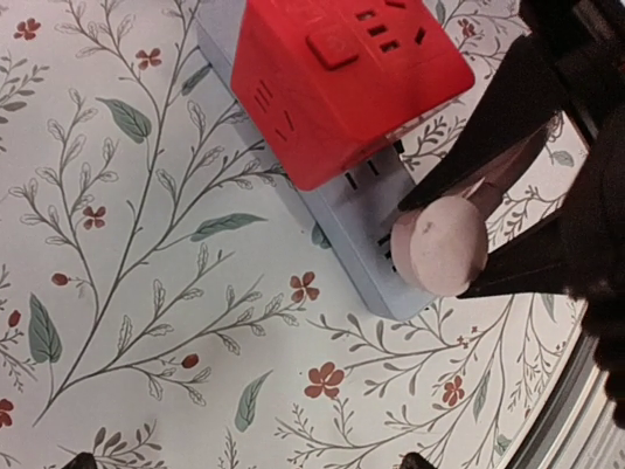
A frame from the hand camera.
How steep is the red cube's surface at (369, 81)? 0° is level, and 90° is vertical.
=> 1 degree
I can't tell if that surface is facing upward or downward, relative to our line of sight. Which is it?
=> up
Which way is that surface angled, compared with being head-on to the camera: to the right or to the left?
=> right
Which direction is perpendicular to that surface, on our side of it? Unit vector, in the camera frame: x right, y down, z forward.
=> x=0.27, y=-0.12, z=-0.95
